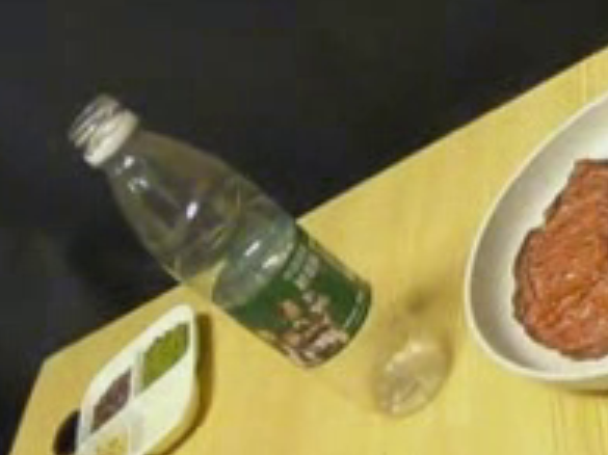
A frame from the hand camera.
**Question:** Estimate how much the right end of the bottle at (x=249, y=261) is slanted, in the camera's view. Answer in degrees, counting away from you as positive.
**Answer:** 16

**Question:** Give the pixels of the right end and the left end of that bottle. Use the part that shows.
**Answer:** (x=431, y=399) and (x=84, y=108)

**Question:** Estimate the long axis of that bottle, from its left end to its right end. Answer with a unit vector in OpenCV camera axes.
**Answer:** (0.70, 0.65, 0.27)

